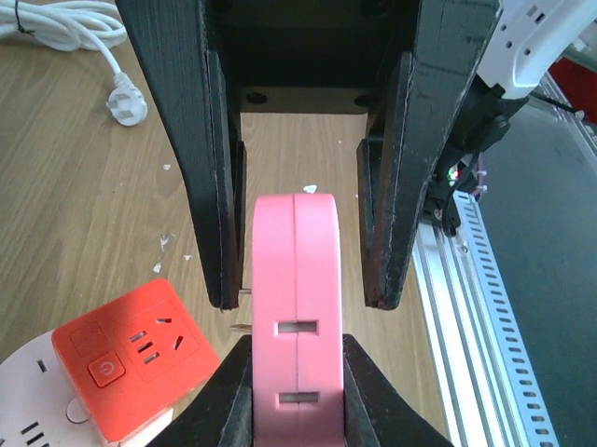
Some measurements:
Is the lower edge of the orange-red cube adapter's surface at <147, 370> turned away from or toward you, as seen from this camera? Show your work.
Normal (right, down, forward): (0.40, -0.53, -0.74)
Result: toward me
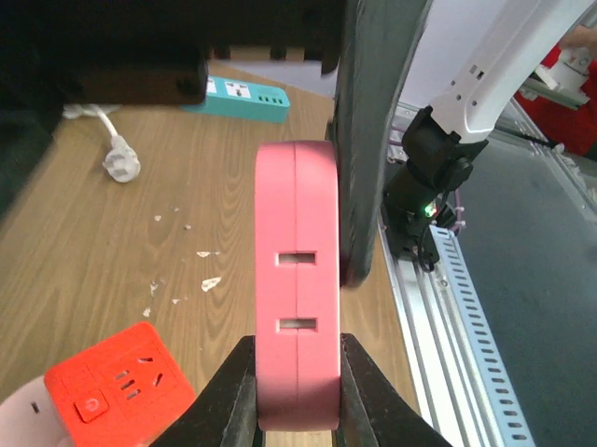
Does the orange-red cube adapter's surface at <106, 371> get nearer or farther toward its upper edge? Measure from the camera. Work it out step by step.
Normal (right, down, forward): (0.37, -0.63, -0.69)
Result: farther
